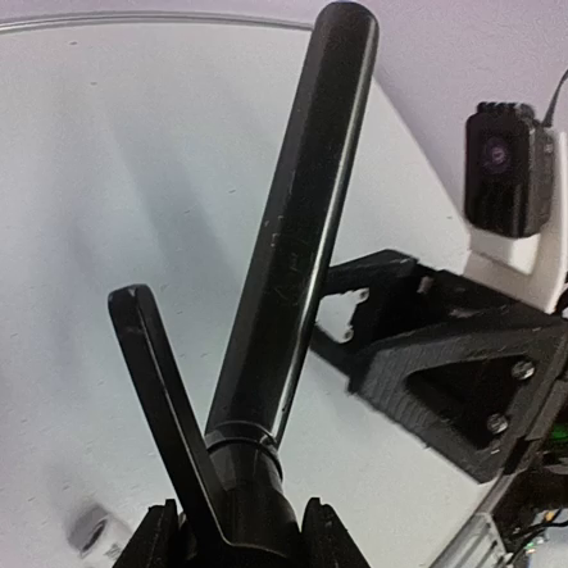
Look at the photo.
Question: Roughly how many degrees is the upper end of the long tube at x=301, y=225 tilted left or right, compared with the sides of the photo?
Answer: 14 degrees right.

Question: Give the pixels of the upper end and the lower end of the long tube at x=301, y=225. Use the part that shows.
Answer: x=352, y=3 and x=244, y=445

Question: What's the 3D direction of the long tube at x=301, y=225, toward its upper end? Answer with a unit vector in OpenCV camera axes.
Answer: x=0.25, y=-0.97, z=0.06

